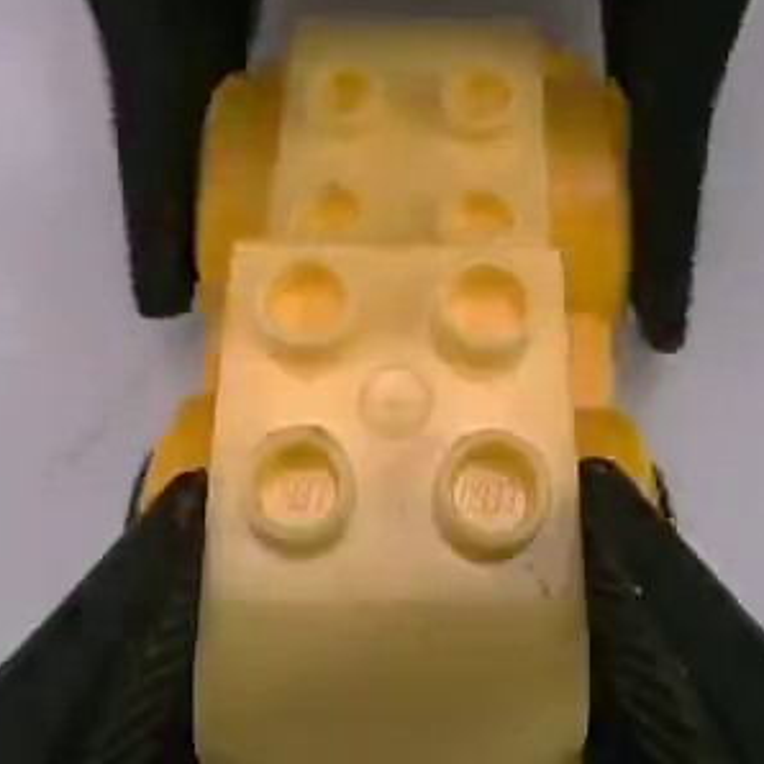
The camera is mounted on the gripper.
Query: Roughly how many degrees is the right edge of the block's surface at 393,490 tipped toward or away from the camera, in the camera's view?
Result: 1° toward
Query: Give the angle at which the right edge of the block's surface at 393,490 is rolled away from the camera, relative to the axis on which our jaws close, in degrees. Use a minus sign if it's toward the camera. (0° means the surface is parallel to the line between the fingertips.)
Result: -1
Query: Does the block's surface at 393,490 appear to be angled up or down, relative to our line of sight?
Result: up
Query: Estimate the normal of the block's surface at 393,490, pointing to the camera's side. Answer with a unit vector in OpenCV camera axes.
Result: [-0.03, -0.28, -0.96]
